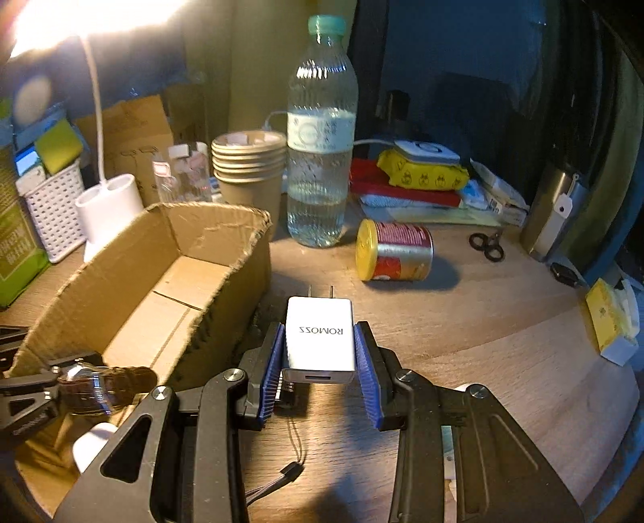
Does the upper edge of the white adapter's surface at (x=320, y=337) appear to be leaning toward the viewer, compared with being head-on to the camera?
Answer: no
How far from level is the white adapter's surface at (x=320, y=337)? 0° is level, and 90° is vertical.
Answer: 5 deg
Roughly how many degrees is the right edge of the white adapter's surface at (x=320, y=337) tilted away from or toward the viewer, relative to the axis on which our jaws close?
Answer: 3 deg away
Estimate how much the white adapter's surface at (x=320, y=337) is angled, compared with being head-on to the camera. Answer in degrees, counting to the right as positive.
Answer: 3
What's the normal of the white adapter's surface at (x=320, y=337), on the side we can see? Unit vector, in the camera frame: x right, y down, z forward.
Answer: [0.06, -0.68, -0.73]
